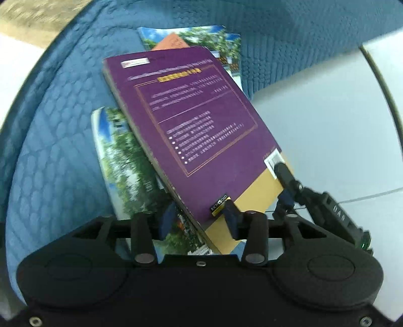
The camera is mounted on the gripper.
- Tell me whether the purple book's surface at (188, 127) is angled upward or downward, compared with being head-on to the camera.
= upward
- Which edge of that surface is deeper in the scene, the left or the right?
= the right edge
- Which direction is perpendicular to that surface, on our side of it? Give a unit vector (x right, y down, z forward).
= [0.50, -0.25, -0.83]
